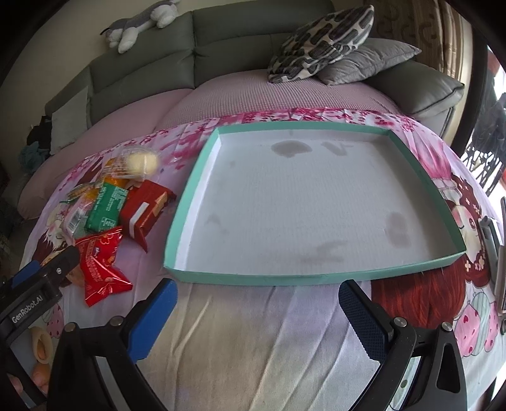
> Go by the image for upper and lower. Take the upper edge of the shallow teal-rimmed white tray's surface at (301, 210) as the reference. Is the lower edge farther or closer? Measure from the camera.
Closer.
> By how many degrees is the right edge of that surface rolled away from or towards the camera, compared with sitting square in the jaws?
7° towards.
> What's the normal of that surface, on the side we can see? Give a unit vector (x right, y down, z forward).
(-0.13, -0.65, -0.75)
